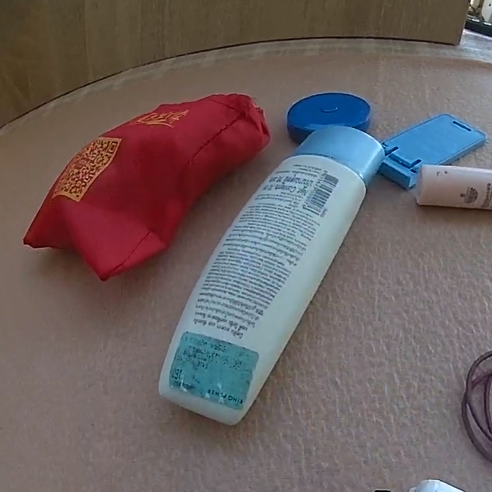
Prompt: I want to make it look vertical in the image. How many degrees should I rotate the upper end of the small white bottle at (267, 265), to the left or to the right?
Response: Turn it left by 30 degrees

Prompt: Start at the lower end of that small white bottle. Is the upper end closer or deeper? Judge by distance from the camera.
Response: Deeper

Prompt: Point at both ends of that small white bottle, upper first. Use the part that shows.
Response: (359, 128) and (197, 413)

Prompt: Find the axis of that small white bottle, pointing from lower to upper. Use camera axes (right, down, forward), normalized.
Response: x=0.47, y=-0.75, z=0.46

